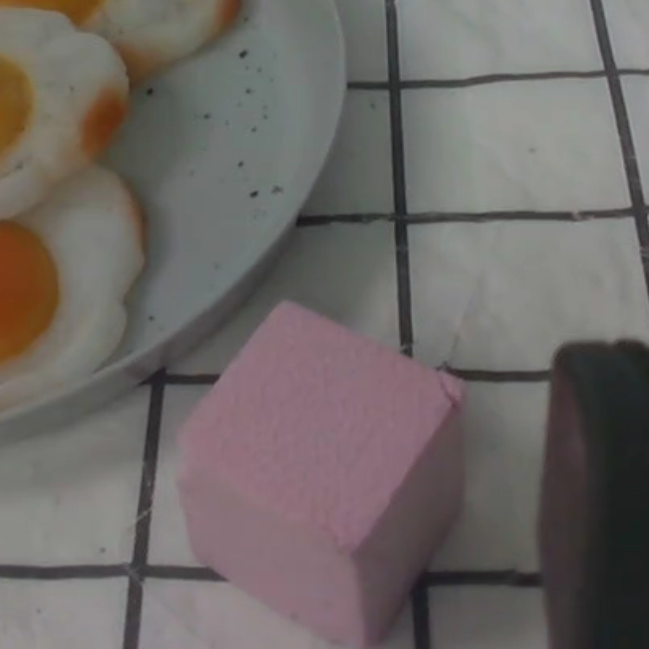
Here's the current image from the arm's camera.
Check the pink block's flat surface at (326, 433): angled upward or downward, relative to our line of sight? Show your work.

Normal (right, down, forward): [-0.11, -0.59, -0.80]
Result: Up

